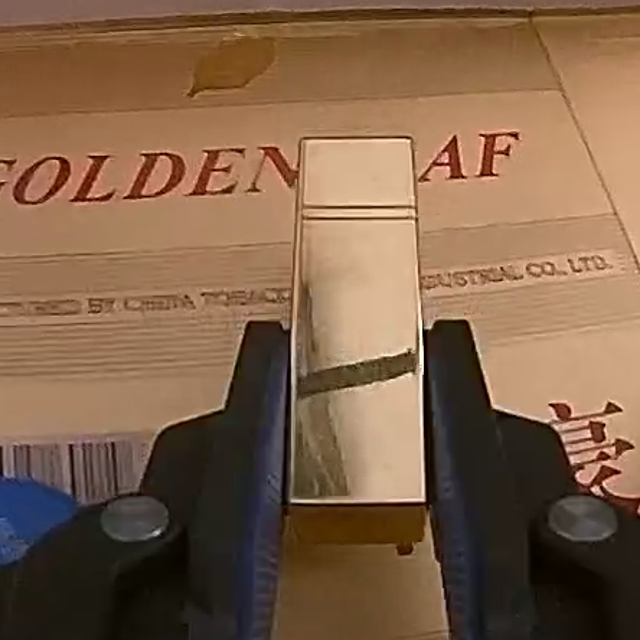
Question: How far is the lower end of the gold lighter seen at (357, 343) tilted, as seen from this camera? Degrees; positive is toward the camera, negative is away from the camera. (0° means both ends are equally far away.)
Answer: 17

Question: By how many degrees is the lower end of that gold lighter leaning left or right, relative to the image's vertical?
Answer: right by 1°

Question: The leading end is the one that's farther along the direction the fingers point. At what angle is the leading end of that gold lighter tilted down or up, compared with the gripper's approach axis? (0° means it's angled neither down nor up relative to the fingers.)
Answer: up by 44°

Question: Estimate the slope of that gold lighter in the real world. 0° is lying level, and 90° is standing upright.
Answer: 8°

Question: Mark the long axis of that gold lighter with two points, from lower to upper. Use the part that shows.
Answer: (359, 546) and (355, 138)

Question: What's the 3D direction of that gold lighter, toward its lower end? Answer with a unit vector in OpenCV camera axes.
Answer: (-0.01, 0.95, -0.30)

